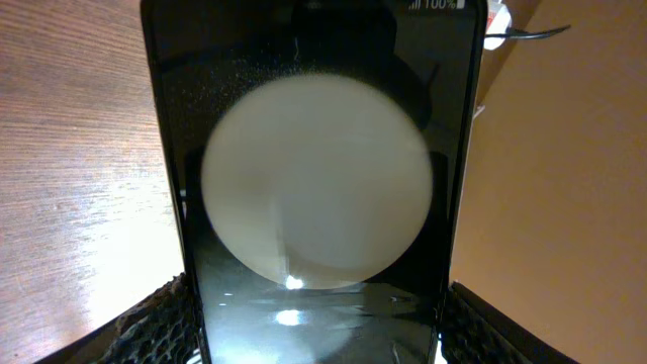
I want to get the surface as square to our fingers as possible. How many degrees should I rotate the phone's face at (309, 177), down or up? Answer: turn it 8° down
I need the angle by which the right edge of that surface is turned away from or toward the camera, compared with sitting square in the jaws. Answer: 2° away from the camera
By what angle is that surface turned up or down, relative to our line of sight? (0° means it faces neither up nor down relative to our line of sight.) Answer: 17° down
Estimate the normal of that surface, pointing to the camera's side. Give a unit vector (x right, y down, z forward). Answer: [0.02, 0.31, -0.95]
